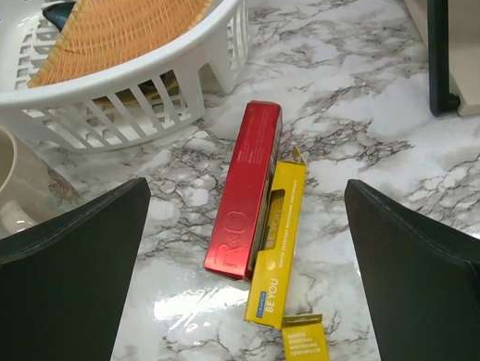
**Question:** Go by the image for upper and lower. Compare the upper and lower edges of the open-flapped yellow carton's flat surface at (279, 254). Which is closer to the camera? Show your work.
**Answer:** Normal (right, down, forward): x=-0.13, y=-0.35, z=-0.93
Result: lower

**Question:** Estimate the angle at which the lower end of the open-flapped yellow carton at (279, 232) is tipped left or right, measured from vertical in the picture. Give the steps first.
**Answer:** Ends: lower (262, 325); upper (295, 147)
Result: 10° left

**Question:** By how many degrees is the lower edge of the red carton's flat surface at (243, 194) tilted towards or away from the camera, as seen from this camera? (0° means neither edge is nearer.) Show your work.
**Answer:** Normal (right, down, forward): x=-0.12, y=-0.34, z=-0.93
Result: 18° towards

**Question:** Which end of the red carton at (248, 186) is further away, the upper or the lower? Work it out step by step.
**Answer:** Ends: upper (266, 101); lower (228, 276)
Axis, lower to upper (right, down, forward): x=0.21, y=-0.92, z=0.32
Result: upper

